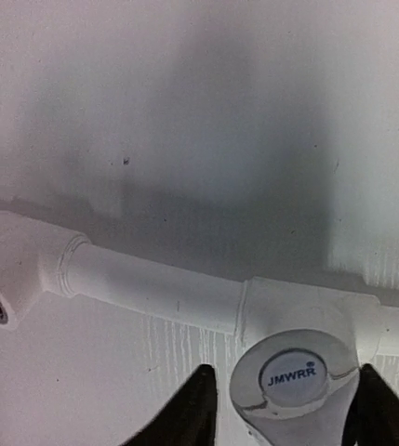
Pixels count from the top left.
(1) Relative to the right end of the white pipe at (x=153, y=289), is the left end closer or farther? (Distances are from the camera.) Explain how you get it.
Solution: Ends: left (x=69, y=261); right (x=238, y=312)
Axis, right to left (right, down, forward): x=-0.95, y=-0.24, z=0.20
Result: farther
